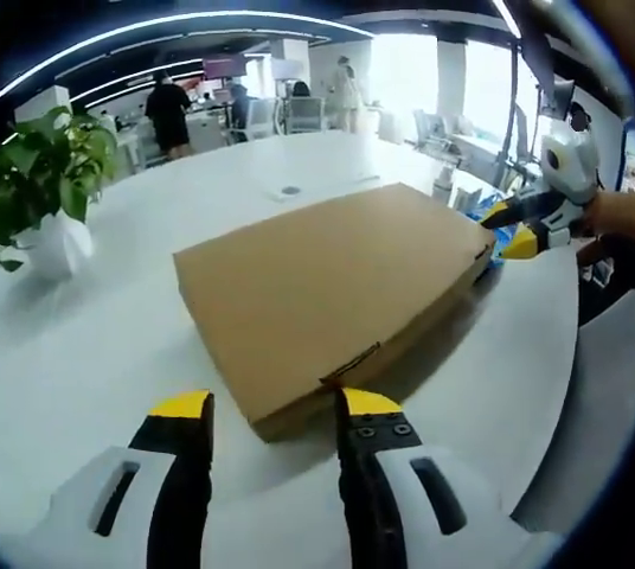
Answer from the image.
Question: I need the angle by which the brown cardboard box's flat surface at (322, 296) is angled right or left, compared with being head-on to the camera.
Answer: 6° right.

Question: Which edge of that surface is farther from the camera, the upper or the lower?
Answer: The upper edge.

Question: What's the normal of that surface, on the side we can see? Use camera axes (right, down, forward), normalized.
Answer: [0.06, -0.70, -0.71]

